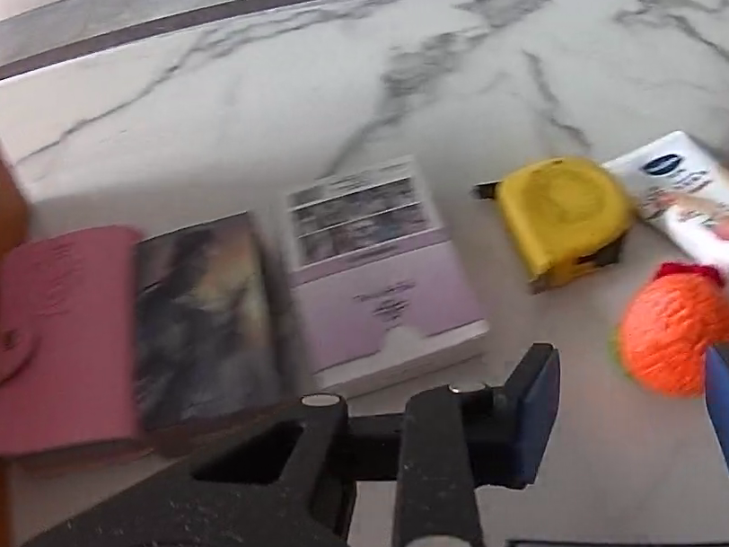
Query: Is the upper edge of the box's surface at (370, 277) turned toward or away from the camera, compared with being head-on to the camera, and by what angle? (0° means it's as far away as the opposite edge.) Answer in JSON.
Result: {"direction": "away", "degrees": 36}
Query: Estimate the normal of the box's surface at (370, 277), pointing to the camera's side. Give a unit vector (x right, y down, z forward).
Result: [-0.15, -0.58, -0.80]
